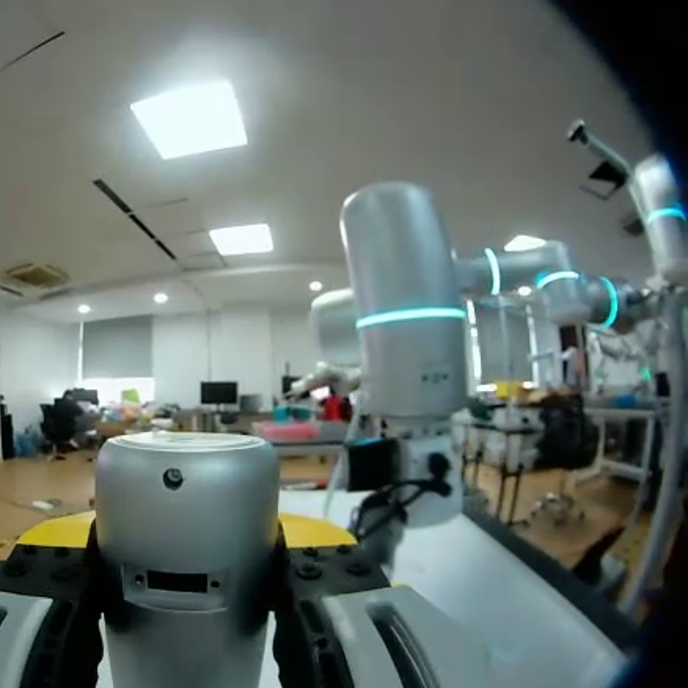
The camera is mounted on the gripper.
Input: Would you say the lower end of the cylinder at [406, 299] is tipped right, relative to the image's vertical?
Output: Yes
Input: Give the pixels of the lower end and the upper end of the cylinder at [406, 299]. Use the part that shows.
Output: [416, 417] and [379, 183]
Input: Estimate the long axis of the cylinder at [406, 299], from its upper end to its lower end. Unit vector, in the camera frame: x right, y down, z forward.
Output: [0.09, 0.99, -0.05]
